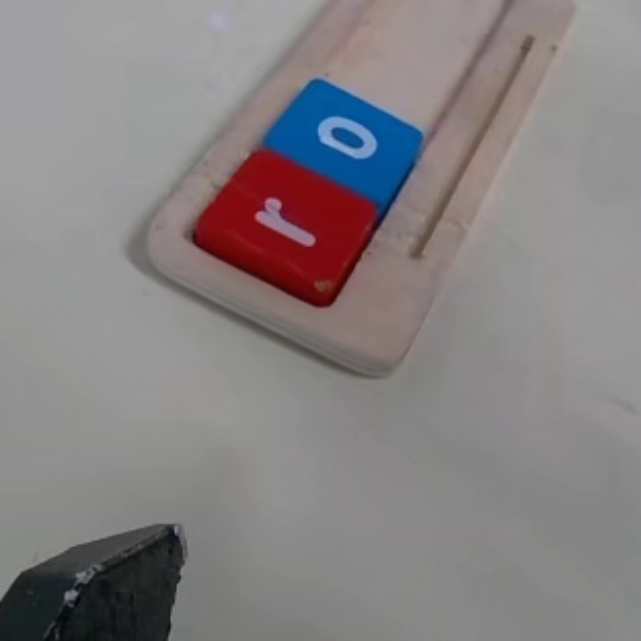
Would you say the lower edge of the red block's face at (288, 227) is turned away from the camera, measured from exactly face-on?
no
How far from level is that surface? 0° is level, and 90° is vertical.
1°
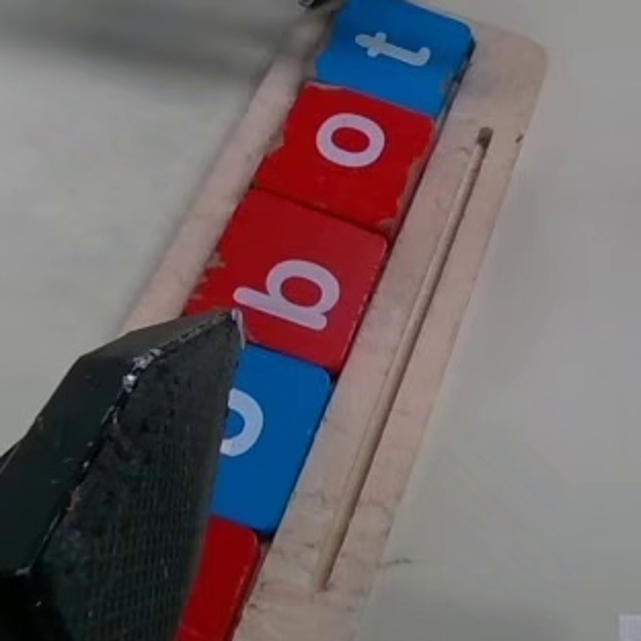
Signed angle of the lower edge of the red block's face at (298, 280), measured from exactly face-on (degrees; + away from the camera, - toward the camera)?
-26
